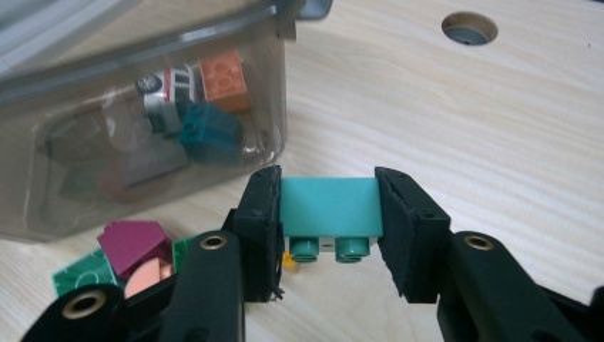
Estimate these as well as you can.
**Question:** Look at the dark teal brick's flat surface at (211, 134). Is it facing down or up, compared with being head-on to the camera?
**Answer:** down

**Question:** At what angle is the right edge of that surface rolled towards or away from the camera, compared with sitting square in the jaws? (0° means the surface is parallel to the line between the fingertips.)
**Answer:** 21 deg away

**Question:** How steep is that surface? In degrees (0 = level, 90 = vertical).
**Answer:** 85 deg

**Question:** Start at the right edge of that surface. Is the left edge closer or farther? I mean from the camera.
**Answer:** closer

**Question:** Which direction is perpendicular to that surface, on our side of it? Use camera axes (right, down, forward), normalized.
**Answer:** (0.36, 0.85, -0.39)

